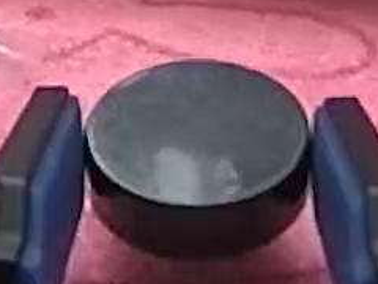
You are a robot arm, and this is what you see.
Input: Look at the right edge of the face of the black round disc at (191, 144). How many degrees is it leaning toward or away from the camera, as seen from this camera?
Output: 5° toward
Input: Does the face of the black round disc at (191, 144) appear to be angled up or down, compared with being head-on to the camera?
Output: up
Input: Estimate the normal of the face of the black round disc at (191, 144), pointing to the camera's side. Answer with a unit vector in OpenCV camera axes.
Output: x=-0.07, y=-0.58, z=-0.81
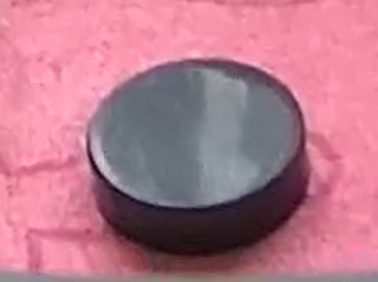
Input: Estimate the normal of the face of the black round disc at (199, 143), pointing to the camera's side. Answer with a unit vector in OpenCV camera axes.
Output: x=-0.10, y=-0.68, z=-0.73
